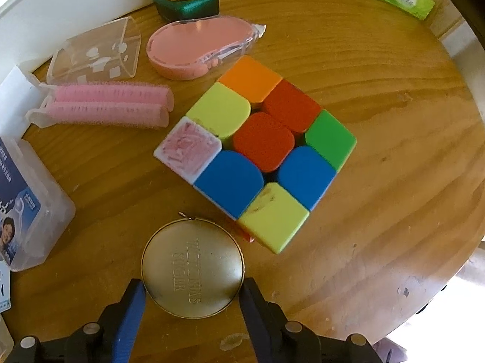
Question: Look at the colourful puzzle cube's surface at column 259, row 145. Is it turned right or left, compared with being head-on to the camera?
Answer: Right

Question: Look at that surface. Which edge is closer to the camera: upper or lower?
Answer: The lower edge

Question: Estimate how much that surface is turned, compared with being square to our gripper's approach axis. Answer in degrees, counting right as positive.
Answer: -8

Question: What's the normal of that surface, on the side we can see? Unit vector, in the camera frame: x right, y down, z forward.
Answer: (0.09, -0.15, -0.98)

